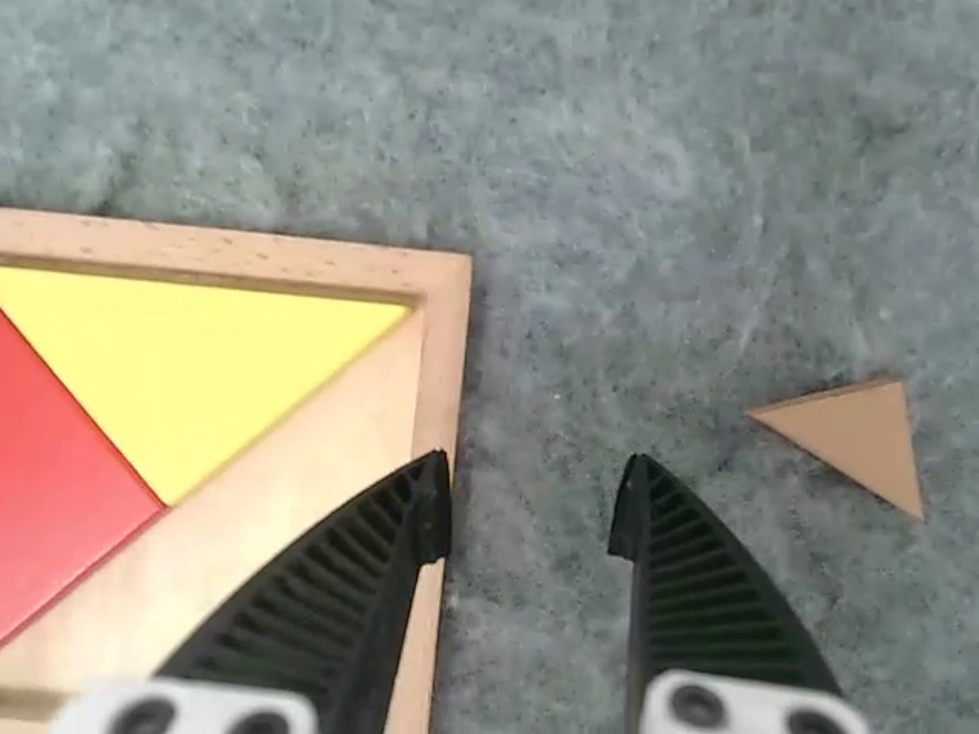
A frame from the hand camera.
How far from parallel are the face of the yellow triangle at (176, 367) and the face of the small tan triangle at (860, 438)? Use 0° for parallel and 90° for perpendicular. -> 3 degrees.
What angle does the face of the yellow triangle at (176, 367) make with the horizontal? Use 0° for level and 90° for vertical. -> 3 degrees.
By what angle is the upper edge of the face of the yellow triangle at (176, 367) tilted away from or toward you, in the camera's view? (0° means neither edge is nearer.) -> 1 degree toward.
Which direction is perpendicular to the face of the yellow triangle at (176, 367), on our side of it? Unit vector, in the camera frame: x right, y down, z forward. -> (-0.04, 0.02, -1.00)
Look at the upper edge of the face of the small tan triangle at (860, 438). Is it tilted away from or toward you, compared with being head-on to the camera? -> Toward.
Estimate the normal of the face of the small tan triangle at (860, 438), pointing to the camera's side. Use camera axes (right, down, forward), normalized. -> (-0.02, 0.07, -1.00)
